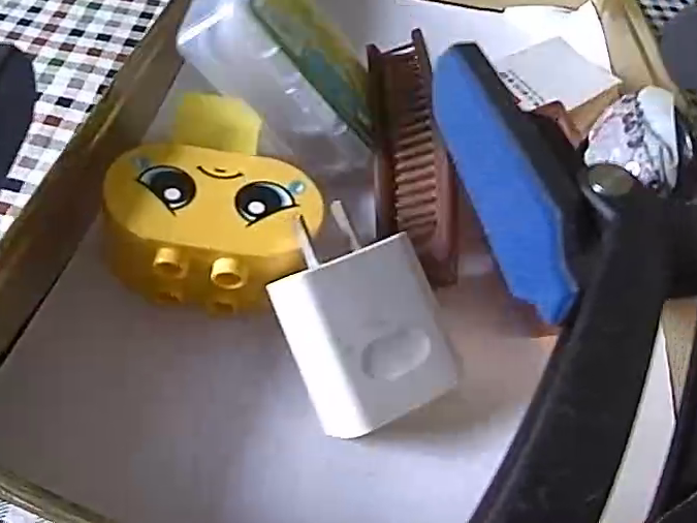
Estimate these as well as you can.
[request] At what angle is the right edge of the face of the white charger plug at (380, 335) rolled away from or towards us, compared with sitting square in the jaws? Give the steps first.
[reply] Normal (right, down, forward): (0.36, -0.18, -0.91)
Line between the fingertips: (0.98, -0.06, 0.19)
Result: away by 11 degrees
